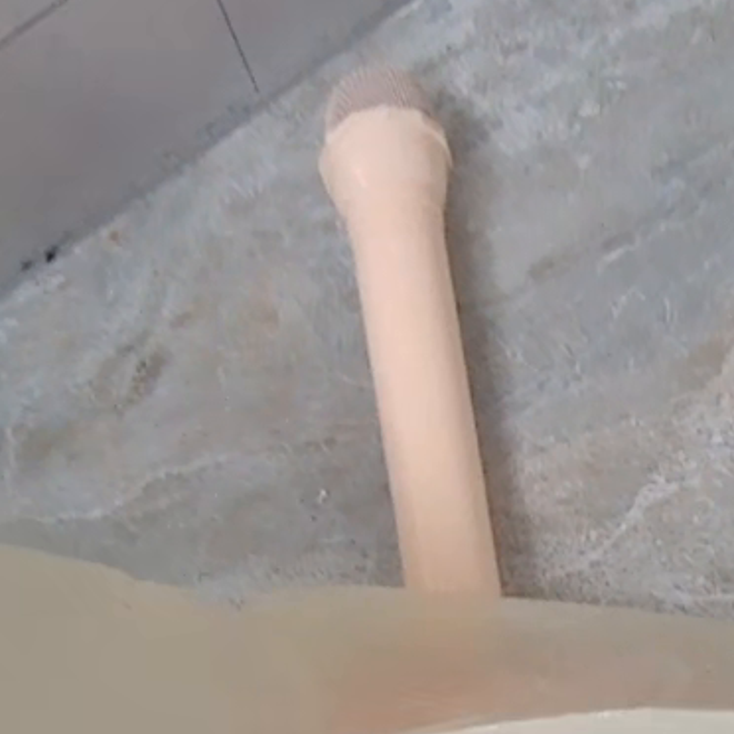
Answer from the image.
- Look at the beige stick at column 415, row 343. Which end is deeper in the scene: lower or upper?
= upper
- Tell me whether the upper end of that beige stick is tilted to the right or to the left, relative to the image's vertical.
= left
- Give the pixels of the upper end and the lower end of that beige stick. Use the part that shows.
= column 371, row 67 and column 456, row 601
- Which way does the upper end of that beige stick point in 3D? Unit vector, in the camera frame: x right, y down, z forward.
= x=-0.13, y=-0.86, z=0.49
